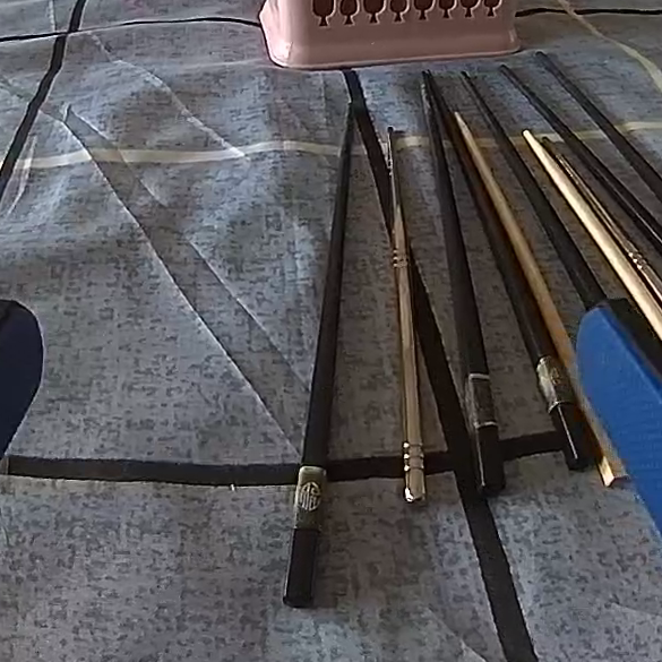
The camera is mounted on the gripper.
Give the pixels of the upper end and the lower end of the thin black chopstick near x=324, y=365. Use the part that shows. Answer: x=349, y=119 and x=296, y=607
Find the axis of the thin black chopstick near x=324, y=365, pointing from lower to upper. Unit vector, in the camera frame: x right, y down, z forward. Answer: x=0.07, y=-0.73, z=0.68
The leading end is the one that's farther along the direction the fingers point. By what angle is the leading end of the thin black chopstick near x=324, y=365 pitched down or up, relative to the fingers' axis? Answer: Up by 13°
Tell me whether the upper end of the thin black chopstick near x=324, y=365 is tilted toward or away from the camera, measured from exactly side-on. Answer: Away
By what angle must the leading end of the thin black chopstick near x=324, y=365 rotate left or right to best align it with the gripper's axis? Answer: Turn it left by 6°
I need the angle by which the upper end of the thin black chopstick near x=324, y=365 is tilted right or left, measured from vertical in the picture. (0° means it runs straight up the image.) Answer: Right by 6°
